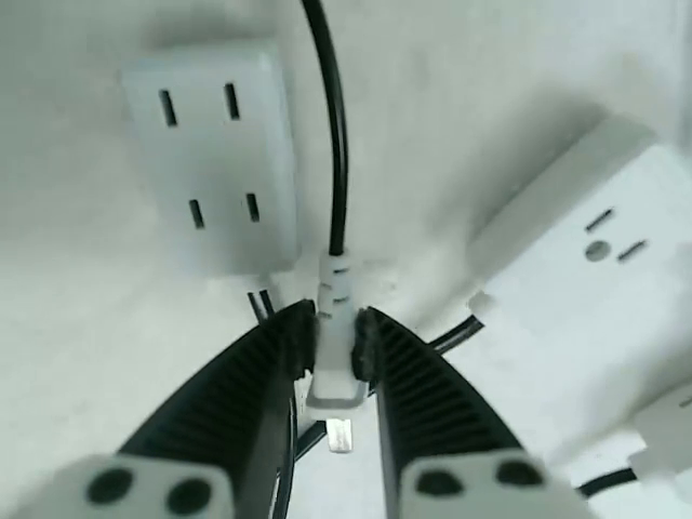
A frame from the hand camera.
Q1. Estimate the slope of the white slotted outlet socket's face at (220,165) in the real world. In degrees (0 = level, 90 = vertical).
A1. 2 degrees

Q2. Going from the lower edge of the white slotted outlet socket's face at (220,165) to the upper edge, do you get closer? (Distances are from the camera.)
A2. yep

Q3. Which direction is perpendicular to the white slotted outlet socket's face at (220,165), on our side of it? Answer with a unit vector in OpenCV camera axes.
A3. [0.07, 0.44, -0.89]

